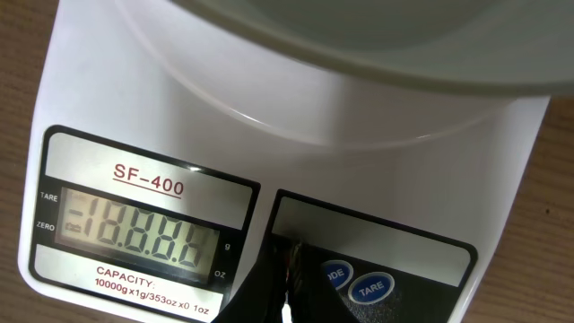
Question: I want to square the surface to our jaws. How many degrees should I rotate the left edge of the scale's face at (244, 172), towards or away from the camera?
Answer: Turn it towards the camera by 1°

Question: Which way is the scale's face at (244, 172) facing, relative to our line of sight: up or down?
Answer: Down

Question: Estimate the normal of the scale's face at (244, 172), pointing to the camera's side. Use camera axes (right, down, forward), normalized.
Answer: x=-0.02, y=0.16, z=-0.99

